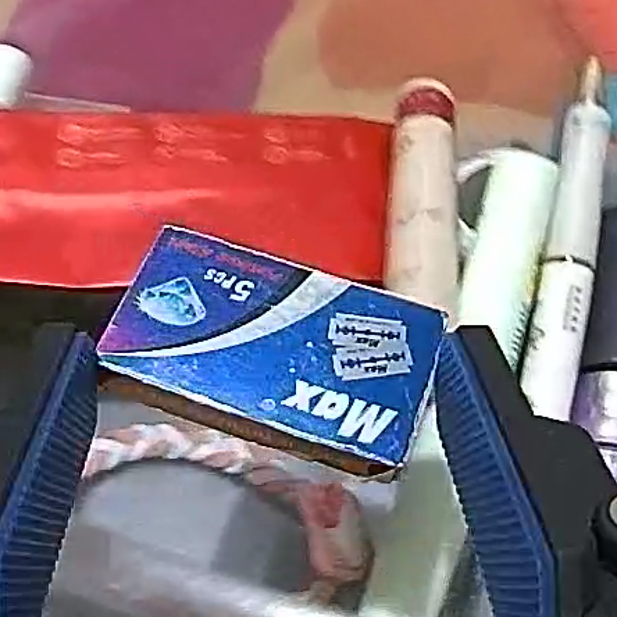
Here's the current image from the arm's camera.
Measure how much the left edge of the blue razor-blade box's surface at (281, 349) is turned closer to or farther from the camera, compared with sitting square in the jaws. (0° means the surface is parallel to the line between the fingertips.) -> farther by 4 degrees
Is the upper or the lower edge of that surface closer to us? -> lower
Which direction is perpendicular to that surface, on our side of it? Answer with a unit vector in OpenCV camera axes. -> (-0.01, -0.51, -0.86)
